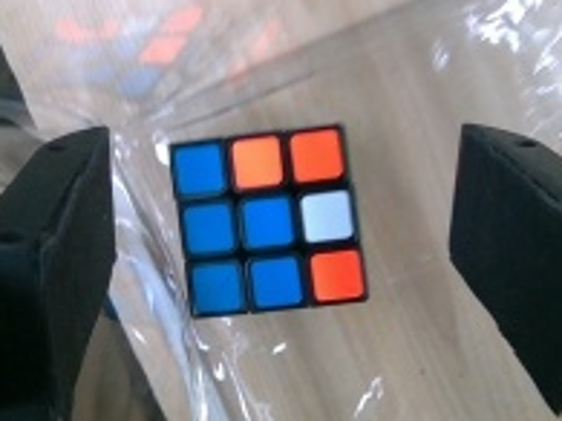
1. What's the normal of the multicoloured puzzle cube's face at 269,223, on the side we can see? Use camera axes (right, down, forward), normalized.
[-0.06, 0.15, -0.99]
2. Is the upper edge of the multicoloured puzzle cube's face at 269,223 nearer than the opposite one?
Yes.
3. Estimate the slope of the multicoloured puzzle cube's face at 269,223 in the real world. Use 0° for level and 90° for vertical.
1°.
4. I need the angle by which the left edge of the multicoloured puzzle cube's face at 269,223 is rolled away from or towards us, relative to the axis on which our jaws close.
Away from us by 8°.
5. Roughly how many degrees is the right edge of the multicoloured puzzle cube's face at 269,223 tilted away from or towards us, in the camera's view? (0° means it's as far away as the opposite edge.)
Towards us by 5°.
